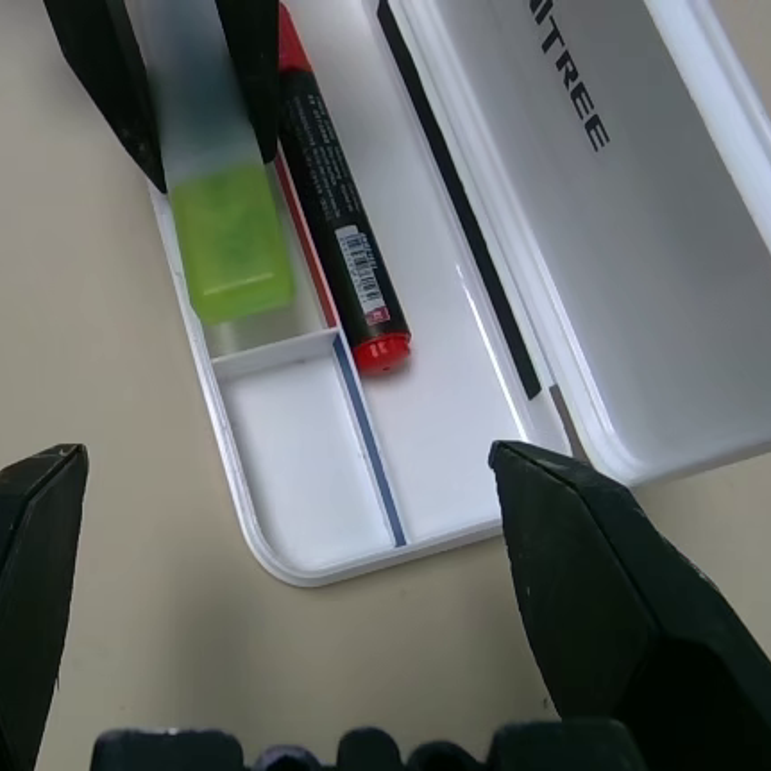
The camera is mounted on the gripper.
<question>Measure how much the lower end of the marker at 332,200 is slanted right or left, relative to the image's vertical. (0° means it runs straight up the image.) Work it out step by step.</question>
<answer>Ends: lower 385,372; upper 271,8
Result: Right by 17 degrees</answer>
